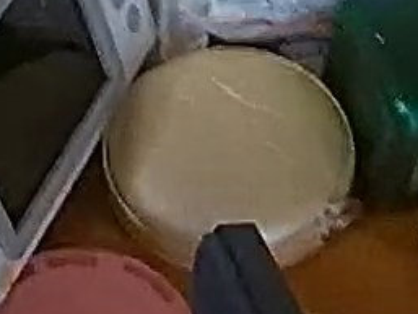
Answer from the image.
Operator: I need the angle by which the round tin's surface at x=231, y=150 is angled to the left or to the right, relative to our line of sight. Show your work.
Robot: Normal (right, down, forward): x=0.05, y=-0.56, z=-0.83
Result: to the right by 5°
